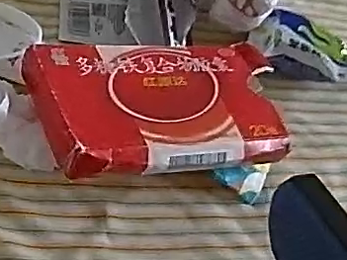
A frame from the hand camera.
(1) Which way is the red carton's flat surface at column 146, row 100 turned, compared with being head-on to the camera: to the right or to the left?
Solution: to the right
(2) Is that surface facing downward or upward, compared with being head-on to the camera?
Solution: upward
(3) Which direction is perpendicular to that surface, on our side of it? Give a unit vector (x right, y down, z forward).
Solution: x=0.38, y=-0.68, z=-0.62
